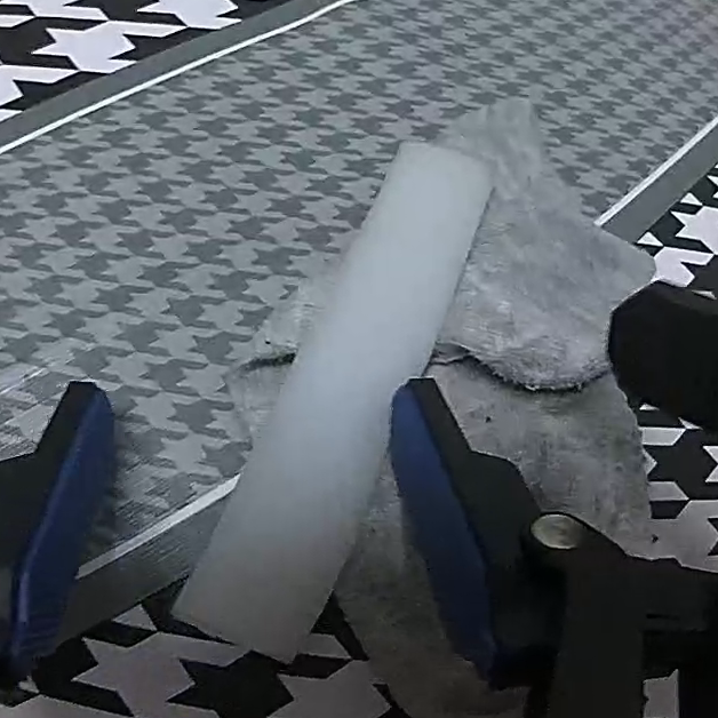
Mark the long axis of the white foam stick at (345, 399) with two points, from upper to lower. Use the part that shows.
(447, 148) and (229, 641)

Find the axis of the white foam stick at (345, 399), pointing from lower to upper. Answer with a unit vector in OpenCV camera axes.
[0.37, -0.86, 0.35]

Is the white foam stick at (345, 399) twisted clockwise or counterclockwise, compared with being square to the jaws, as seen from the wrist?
CW

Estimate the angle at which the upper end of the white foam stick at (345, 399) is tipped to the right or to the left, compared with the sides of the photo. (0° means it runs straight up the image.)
Right by 24°

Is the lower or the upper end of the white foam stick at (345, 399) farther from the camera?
Upper

